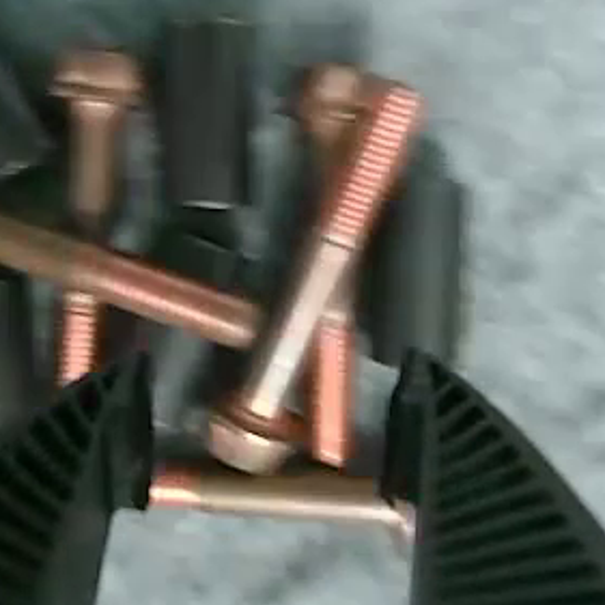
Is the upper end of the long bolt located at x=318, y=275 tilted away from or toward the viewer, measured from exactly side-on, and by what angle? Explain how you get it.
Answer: Ends: upper x=407, y=88; lower x=229, y=464
Axis, lower to upper (right, down, forward): (0.43, -0.89, -0.13)
Result: 6 degrees toward the viewer
